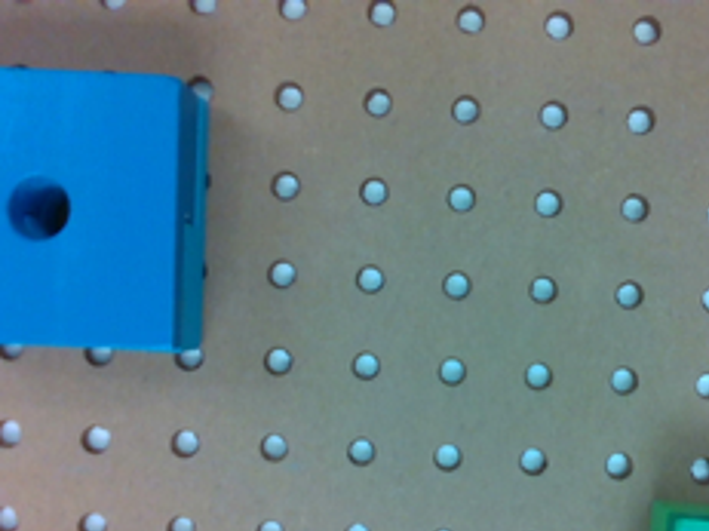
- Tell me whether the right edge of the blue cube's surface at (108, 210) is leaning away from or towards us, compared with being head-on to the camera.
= Towards.
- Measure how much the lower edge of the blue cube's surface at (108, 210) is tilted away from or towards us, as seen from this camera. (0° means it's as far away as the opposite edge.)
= Towards by 8 degrees.
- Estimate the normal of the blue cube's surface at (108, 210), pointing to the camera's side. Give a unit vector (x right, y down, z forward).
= [-0.11, -0.08, -0.99]
